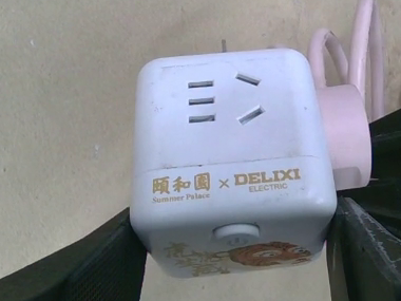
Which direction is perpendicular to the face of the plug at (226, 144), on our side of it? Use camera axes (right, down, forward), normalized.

[-0.11, -0.46, -0.88]

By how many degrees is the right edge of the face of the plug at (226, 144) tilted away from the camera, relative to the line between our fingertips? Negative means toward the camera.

0

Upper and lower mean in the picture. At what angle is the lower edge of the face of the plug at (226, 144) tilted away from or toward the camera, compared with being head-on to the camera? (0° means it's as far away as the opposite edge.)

29° toward the camera.

